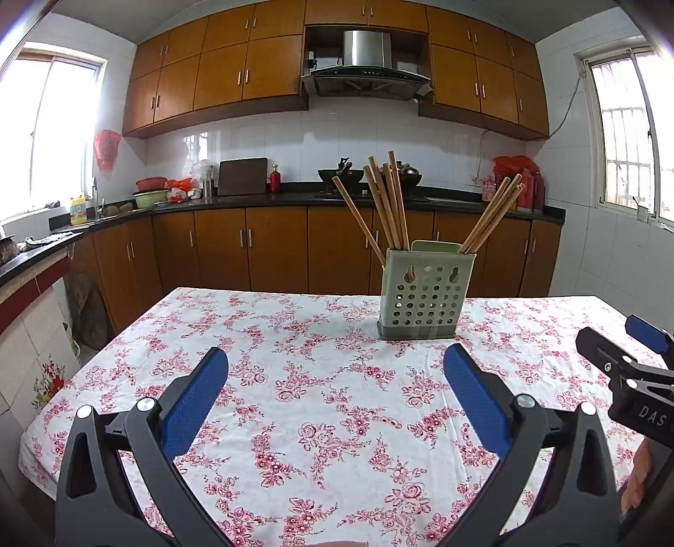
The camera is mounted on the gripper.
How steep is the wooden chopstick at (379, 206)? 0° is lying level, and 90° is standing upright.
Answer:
62°
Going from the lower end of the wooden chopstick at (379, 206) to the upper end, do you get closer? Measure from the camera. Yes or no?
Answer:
yes
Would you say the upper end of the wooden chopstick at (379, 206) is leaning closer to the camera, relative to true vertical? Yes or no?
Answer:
yes
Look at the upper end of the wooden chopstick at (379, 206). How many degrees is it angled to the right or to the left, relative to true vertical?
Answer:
left by 21°
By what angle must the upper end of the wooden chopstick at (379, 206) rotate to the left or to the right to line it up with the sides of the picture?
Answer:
turn it right by 18°
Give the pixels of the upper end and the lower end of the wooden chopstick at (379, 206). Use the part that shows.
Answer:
(365, 165) and (392, 248)
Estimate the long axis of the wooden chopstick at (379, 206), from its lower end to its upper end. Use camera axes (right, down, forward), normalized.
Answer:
x=-0.36, y=-0.74, z=-0.57
